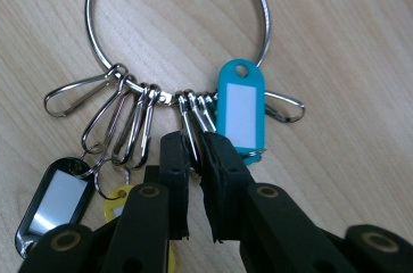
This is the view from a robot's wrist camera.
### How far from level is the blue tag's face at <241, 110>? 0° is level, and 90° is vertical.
2 degrees

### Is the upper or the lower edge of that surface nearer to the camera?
lower

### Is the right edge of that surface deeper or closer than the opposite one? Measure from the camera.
deeper

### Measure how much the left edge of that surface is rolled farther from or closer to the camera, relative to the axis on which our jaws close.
5 degrees closer

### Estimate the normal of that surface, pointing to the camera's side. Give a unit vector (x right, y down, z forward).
x=0.24, y=-0.09, z=-0.97

